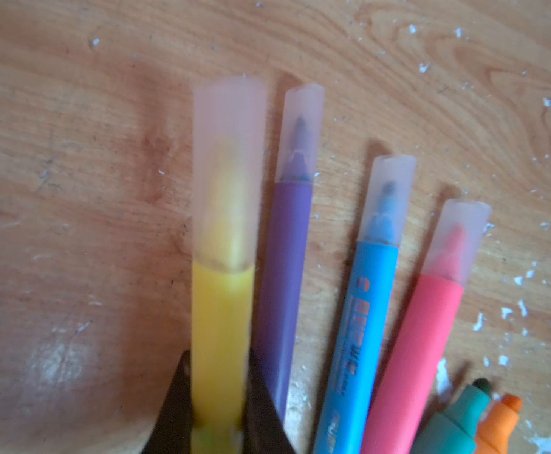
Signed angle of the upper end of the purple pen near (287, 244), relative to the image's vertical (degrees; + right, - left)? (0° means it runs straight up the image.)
8
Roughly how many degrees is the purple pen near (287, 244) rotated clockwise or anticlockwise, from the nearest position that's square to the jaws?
clockwise by 11 degrees
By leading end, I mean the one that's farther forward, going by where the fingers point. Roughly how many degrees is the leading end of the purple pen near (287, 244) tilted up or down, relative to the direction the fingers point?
up by 60 degrees
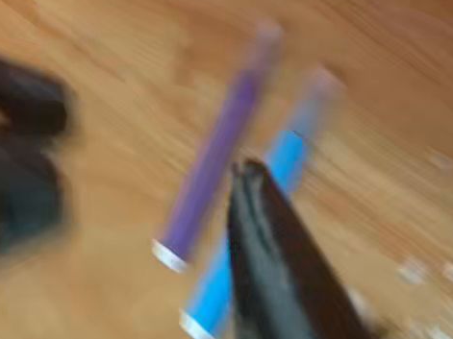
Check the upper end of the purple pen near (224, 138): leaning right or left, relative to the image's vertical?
right
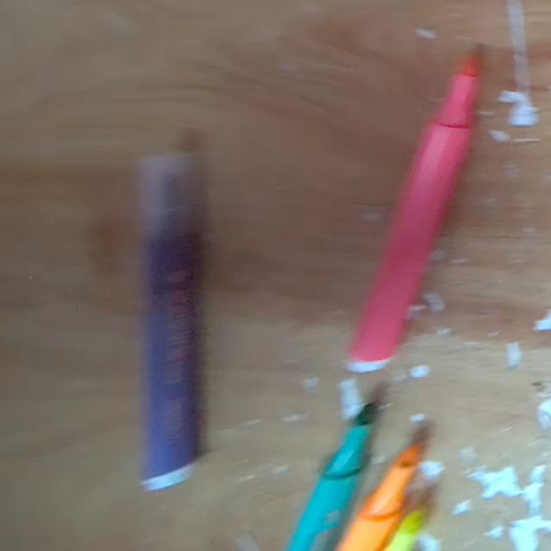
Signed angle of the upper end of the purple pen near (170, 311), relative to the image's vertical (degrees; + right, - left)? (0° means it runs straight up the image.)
-1
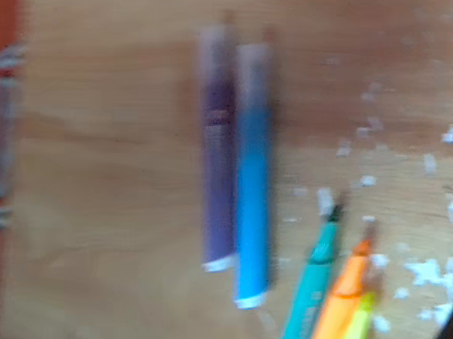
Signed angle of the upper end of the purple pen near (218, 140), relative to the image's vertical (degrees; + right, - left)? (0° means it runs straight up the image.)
-1
